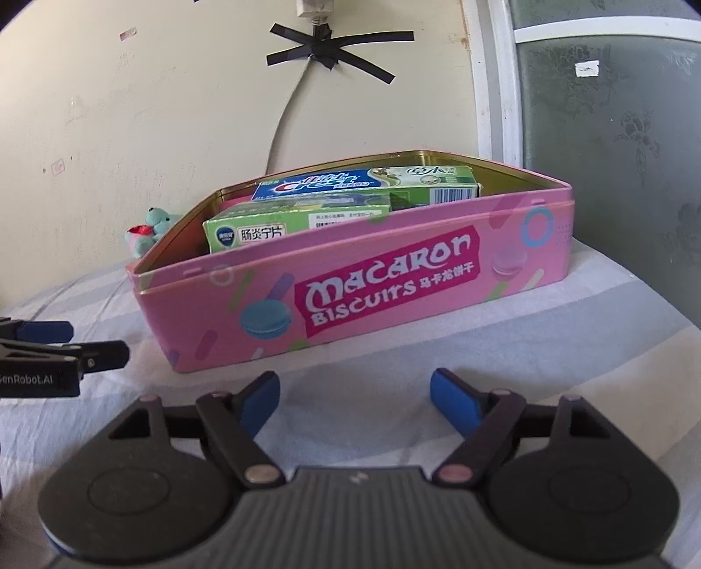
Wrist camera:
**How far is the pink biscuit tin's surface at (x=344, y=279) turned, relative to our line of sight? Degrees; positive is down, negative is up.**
27

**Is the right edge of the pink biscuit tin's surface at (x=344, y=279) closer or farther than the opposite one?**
farther

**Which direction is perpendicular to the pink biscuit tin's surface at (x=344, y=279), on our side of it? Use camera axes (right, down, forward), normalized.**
(0.19, 0.46, -0.87)

